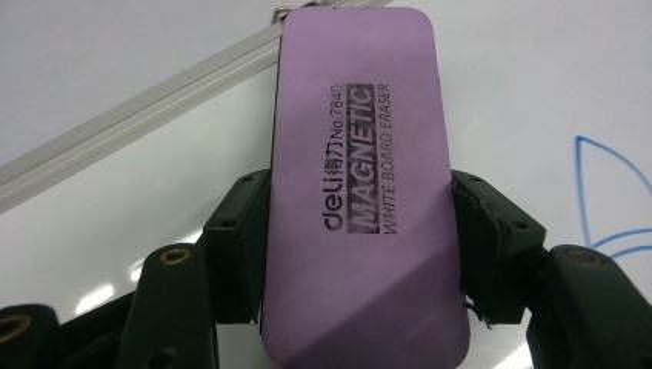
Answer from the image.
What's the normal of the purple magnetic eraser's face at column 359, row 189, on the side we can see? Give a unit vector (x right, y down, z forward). (-0.01, -0.31, -0.95)
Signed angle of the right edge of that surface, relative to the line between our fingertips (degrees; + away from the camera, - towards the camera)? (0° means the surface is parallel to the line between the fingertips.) -1
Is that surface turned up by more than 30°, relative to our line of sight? no
